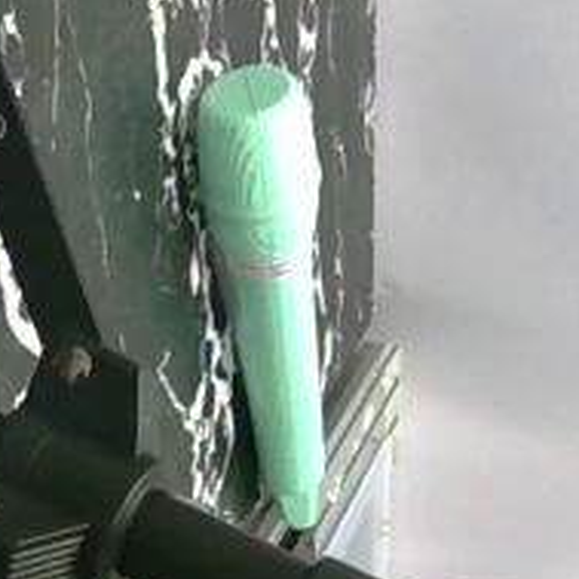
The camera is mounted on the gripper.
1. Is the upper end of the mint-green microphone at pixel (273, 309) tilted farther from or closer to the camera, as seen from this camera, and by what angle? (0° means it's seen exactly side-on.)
44° closer to the camera
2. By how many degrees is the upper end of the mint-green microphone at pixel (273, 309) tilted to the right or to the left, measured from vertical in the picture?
7° to the left
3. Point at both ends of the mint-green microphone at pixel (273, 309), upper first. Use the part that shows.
(243, 68) and (300, 528)
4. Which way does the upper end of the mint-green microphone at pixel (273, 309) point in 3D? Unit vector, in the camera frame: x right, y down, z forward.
(-0.10, -0.75, -0.66)
